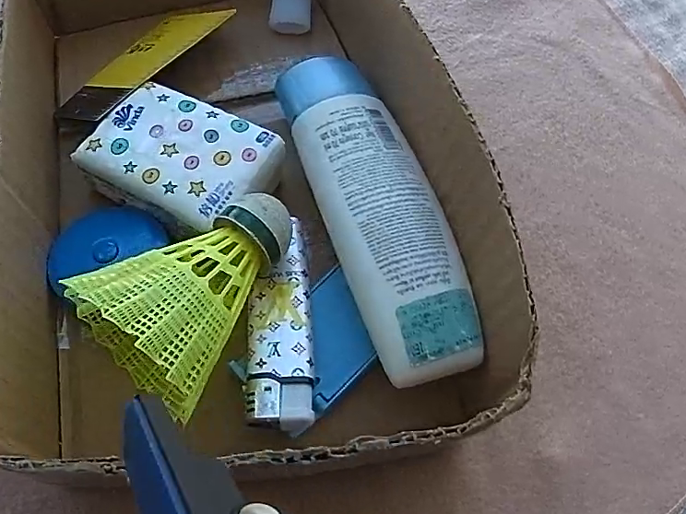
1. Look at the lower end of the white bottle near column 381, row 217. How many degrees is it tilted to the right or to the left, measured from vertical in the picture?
To the right by 23°
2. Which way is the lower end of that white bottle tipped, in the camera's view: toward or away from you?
Toward me
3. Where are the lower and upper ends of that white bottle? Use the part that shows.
column 438, row 384 and column 303, row 59
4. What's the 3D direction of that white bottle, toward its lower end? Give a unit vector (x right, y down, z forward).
x=0.31, y=0.84, z=-0.45
